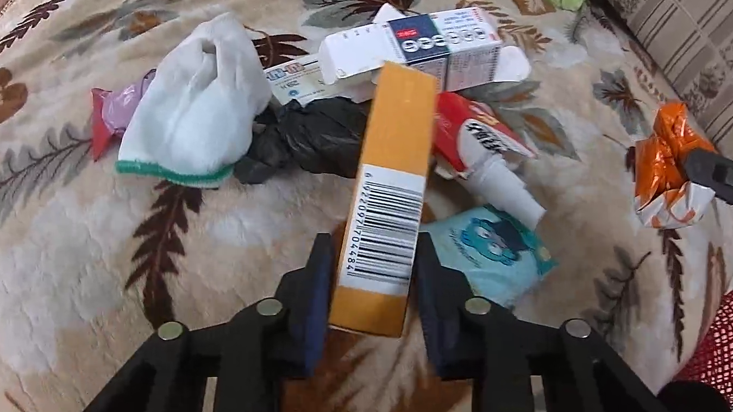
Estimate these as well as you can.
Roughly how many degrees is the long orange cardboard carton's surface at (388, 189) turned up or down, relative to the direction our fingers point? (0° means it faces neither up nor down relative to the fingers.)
39° up

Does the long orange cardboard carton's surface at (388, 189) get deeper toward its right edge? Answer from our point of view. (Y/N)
Y

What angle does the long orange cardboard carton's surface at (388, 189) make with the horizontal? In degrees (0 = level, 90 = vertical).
16°

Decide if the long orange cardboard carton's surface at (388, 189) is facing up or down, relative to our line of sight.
Up

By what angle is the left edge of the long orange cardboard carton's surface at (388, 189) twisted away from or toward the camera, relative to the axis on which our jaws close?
6° toward

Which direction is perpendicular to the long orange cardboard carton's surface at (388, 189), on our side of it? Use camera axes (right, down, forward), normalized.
x=0.10, y=-0.27, z=-0.96

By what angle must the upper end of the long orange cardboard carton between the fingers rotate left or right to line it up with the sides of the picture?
Turn it 11° left

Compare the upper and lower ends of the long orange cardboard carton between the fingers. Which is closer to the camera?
Lower

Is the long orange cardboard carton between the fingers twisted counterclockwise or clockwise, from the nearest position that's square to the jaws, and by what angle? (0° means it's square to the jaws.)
15° clockwise

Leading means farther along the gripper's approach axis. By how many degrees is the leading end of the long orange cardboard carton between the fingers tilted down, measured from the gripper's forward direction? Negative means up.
-50

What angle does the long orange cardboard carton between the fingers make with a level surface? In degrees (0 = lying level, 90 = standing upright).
15°

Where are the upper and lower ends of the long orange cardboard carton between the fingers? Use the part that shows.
(411, 64) and (359, 333)

